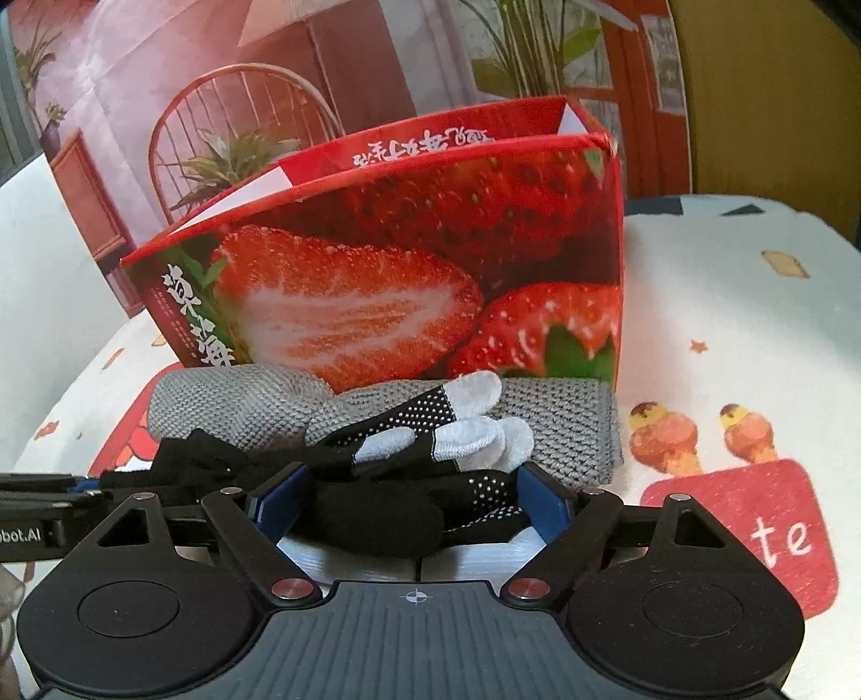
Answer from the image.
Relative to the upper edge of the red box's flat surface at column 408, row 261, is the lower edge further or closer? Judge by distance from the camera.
Further
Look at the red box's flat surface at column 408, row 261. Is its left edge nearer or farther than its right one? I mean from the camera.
Farther
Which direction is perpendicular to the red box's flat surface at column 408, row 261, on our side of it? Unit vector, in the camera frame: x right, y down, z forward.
x=-0.26, y=0.63, z=-0.73
